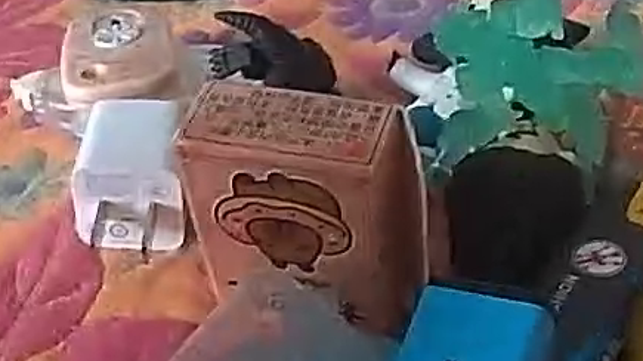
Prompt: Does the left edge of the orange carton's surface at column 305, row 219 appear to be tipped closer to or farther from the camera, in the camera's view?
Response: farther

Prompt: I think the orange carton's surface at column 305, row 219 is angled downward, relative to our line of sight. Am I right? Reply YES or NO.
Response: YES

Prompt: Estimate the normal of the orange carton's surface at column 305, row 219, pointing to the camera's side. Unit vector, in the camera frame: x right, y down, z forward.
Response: x=-0.30, y=0.69, z=-0.66

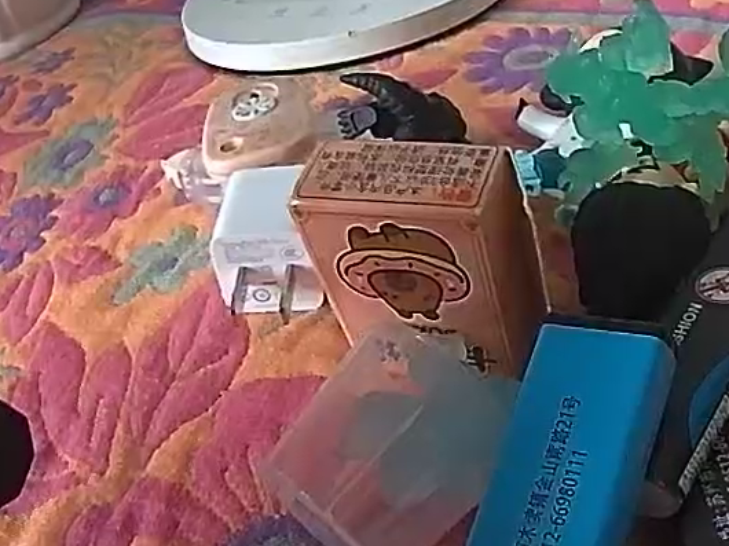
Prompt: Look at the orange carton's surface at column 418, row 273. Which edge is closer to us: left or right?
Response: right

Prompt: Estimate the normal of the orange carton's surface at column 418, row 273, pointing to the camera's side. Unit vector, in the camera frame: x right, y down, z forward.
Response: x=-0.33, y=0.74, z=-0.59

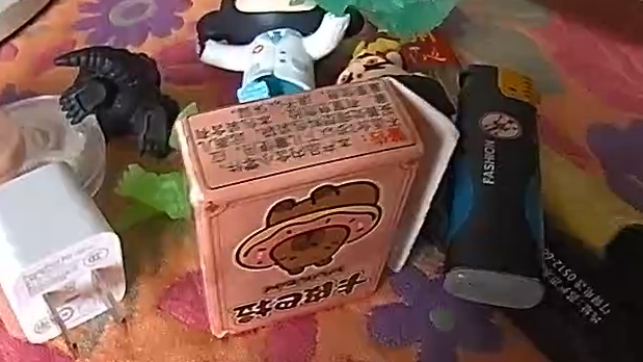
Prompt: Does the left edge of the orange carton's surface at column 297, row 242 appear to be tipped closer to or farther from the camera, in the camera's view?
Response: closer

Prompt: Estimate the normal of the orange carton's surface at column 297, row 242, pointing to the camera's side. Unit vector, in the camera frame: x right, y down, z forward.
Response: x=0.34, y=0.76, z=-0.56

